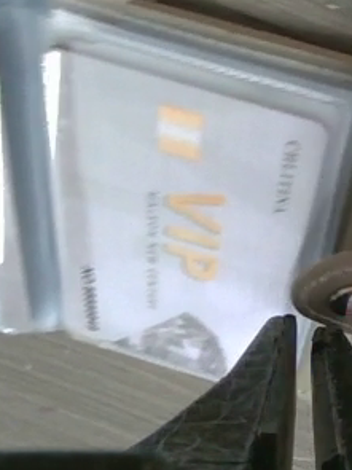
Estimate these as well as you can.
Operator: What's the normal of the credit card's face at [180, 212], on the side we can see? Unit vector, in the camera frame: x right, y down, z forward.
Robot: (-0.33, 0.65, -0.68)
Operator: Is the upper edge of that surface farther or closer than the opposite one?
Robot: Closer
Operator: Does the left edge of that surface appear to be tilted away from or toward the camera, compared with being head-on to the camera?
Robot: Away from the camera
